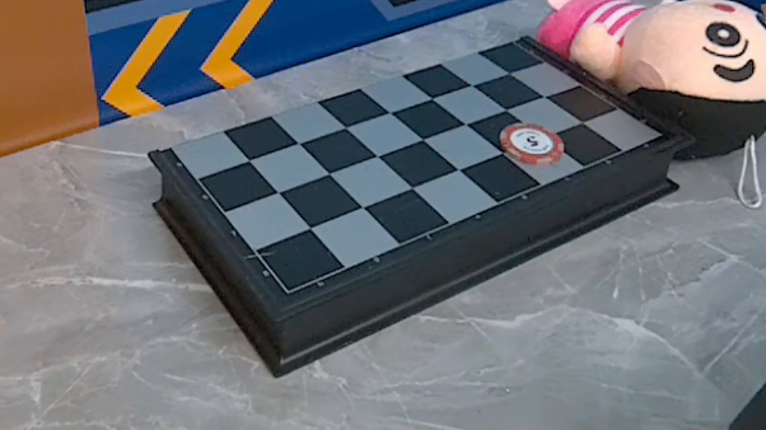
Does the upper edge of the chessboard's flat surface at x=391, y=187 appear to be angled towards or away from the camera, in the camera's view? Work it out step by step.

Normal (right, down, forward): [0.09, -0.79, -0.61]
Result: Away from the camera.

